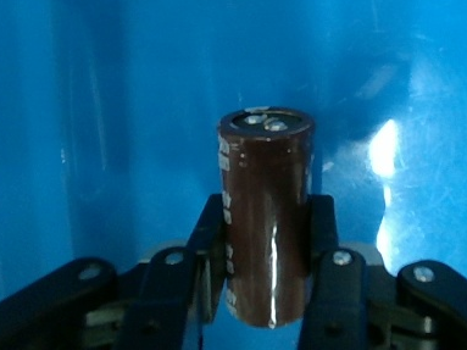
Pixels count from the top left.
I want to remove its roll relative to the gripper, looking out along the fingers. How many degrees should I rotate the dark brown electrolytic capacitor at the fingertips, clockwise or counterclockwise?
0 deg
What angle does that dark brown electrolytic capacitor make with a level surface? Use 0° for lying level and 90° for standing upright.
6 deg
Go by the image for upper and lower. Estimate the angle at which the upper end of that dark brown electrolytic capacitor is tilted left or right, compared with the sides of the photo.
left by 2 deg
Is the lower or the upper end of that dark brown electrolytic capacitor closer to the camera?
upper
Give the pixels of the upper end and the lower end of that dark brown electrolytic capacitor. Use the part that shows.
[262, 107] and [271, 327]
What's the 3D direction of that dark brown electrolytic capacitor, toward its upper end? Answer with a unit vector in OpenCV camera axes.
(-0.06, -0.94, -0.35)
